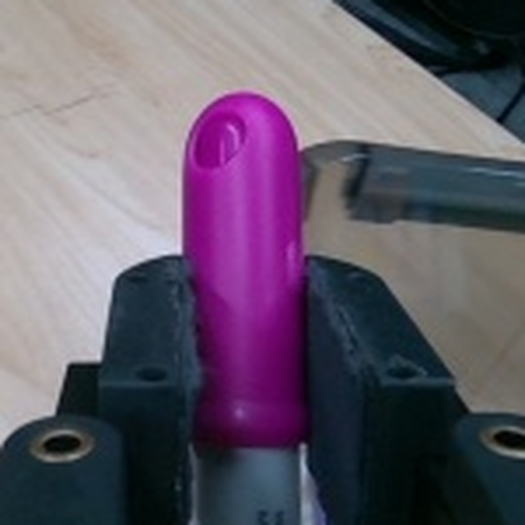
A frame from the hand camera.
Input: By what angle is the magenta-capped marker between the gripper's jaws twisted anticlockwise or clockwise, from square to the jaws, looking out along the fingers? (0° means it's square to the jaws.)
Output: 0°
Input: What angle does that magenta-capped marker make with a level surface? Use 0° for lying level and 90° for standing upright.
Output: 24°
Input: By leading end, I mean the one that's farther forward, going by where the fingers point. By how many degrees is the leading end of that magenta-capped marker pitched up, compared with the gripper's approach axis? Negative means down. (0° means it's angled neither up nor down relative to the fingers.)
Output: 55
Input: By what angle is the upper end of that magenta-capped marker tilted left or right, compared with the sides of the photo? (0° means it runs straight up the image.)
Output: 1° left
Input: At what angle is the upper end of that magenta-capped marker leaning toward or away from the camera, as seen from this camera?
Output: 17° away from the camera
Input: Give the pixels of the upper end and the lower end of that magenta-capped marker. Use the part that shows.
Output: x=245, y=92 and x=255, y=446
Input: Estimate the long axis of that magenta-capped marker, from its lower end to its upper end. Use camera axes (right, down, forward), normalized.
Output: (-0.03, -0.96, 0.29)
